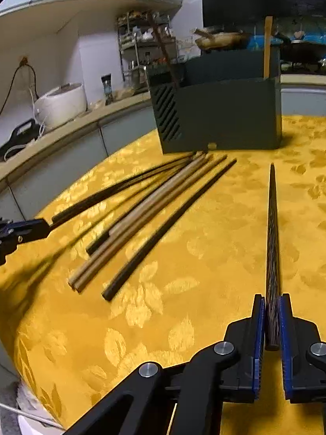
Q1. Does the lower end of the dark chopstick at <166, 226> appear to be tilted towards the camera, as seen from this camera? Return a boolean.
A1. true

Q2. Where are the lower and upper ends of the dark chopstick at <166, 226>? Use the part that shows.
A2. <105, 299> and <236, 159>

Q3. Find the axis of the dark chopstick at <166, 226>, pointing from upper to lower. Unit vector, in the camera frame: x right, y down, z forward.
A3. (-0.59, 0.56, -0.58)

